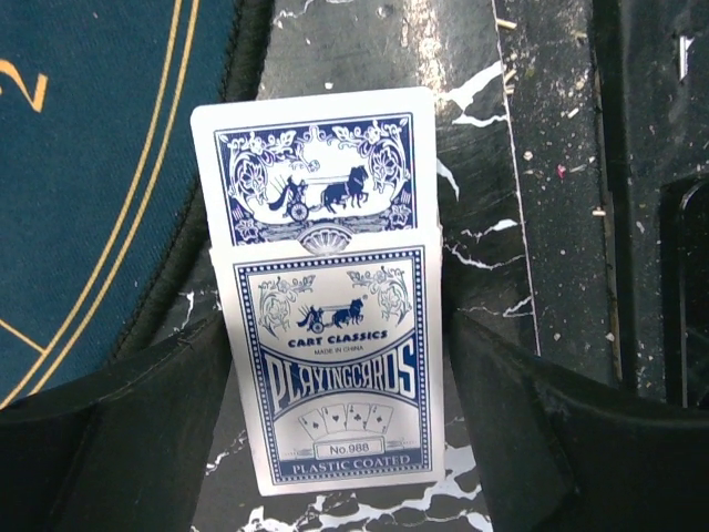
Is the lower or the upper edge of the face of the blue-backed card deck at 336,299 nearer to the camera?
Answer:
upper
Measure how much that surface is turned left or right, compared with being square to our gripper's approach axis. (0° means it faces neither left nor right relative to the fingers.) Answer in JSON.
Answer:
{"direction": "right", "degrees": 2}
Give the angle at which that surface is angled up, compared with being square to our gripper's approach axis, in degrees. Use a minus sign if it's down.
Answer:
33
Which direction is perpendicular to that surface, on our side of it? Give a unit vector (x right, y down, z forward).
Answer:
[0.05, 0.28, -0.96]
